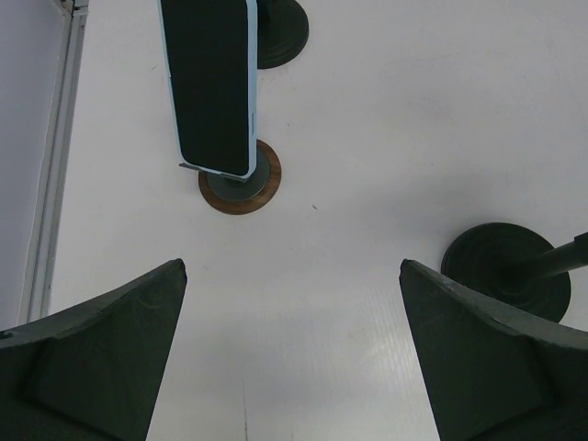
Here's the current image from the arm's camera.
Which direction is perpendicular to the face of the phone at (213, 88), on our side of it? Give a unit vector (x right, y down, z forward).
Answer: x=-0.34, y=0.56, z=-0.75
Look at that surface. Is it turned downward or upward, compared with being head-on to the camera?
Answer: Down.
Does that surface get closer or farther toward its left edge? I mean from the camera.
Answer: Farther.
